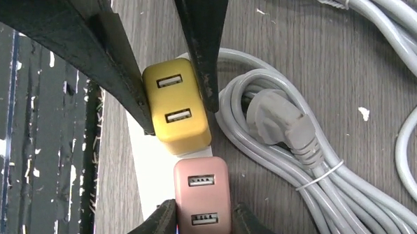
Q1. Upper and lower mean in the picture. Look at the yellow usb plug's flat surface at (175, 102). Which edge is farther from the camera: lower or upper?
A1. The upper edge

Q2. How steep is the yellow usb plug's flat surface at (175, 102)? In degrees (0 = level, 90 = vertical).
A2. 3 deg

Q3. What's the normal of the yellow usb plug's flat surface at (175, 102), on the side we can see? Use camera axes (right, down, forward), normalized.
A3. [-0.02, -0.27, -0.96]

